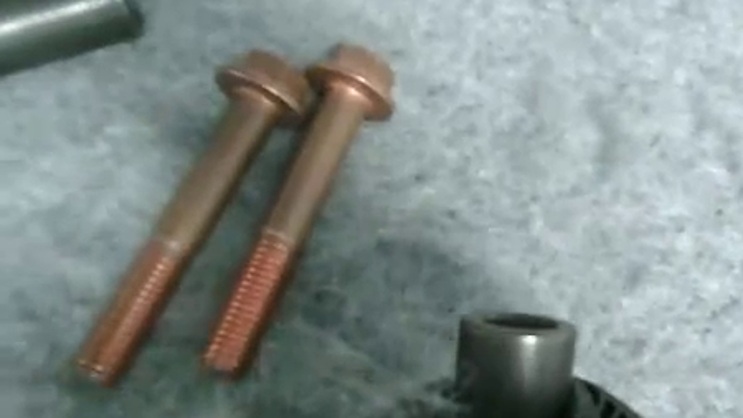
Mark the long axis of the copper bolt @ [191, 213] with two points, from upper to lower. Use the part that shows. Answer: [283, 60] and [92, 379]
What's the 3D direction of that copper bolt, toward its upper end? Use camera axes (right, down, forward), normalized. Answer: x=0.43, y=-0.86, z=0.28
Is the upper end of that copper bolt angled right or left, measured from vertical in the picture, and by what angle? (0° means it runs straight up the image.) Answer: right by 31°
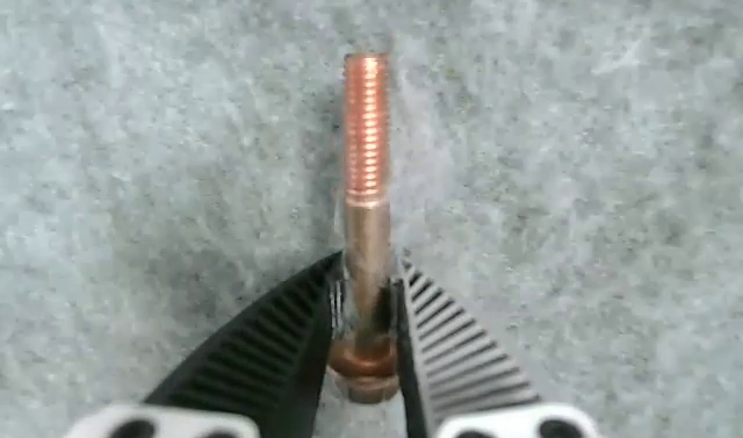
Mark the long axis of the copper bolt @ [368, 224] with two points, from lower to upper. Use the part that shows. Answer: [367, 402] and [368, 54]
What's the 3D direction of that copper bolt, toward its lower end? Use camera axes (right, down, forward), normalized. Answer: x=0.00, y=0.97, z=0.25
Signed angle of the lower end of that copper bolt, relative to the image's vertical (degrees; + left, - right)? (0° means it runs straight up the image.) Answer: 0
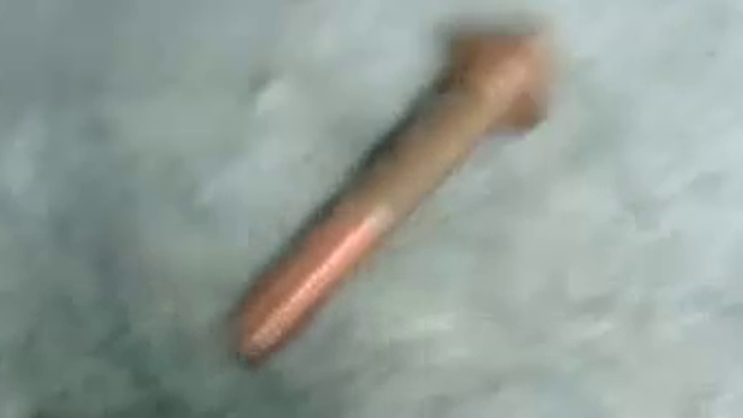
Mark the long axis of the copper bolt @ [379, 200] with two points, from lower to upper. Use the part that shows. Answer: [237, 349] and [539, 33]
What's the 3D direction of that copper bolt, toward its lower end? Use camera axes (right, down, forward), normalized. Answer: x=-0.62, y=0.62, z=-0.48
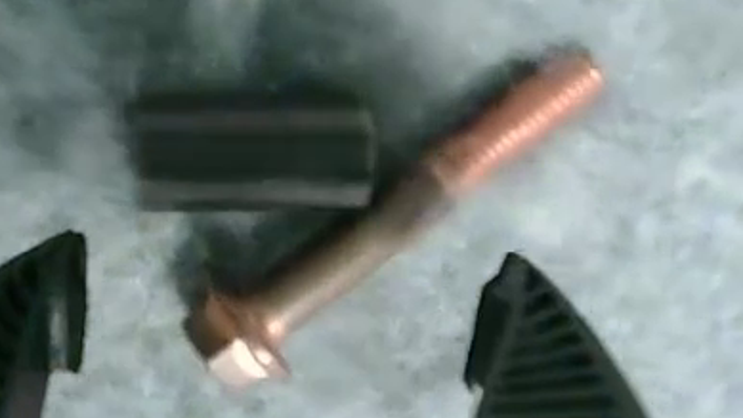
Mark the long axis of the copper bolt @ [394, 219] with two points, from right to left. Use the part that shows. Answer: [591, 58] and [210, 368]
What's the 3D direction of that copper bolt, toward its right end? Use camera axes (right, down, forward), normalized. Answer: x=0.76, y=-0.64, z=0.07
